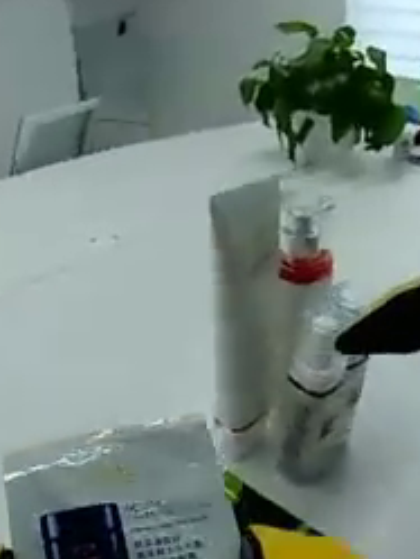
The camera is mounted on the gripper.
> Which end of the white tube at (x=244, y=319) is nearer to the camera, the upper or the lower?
the upper end
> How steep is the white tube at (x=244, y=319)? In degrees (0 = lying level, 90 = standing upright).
88 deg
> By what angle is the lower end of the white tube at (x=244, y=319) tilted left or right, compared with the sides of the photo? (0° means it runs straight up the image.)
0 deg
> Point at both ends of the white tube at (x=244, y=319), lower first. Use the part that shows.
(x=240, y=459) and (x=240, y=178)
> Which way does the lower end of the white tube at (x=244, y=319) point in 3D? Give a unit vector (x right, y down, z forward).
x=0.04, y=0.90, z=0.42
